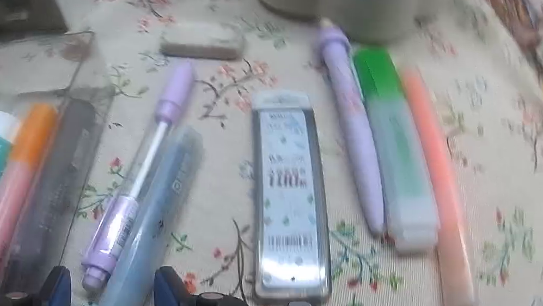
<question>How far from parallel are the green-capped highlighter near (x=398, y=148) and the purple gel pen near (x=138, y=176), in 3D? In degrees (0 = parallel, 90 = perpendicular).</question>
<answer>11 degrees</answer>
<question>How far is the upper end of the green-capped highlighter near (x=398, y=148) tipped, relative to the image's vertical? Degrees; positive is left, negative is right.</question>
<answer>13</answer>
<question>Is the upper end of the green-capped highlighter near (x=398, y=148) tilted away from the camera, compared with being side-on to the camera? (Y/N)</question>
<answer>Y</answer>
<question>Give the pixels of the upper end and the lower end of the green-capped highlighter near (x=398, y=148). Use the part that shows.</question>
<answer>(x=369, y=47) and (x=416, y=252)</answer>
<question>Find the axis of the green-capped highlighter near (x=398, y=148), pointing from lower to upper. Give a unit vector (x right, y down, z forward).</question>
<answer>x=-0.01, y=-0.80, z=0.60</answer>
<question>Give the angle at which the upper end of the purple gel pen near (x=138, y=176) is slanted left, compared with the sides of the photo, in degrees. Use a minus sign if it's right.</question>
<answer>-25</answer>
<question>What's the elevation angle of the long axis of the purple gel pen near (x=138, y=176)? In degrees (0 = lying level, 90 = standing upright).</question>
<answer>4 degrees</answer>
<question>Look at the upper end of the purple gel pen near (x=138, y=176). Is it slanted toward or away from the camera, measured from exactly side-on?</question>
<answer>Away</answer>
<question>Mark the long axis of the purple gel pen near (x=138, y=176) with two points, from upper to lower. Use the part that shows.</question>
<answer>(x=189, y=62) and (x=85, y=291)</answer>
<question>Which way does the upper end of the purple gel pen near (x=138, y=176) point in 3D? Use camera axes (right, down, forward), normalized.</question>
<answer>x=0.18, y=-0.76, z=0.62</answer>
